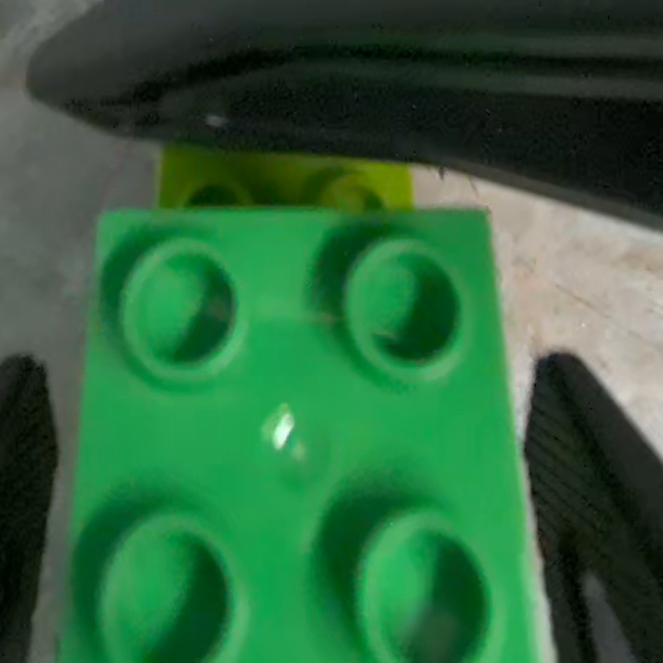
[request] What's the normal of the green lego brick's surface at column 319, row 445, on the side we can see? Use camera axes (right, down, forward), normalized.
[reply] (0.11, 0.02, -0.99)
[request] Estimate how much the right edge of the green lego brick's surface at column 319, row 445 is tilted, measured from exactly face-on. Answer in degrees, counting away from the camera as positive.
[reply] 6
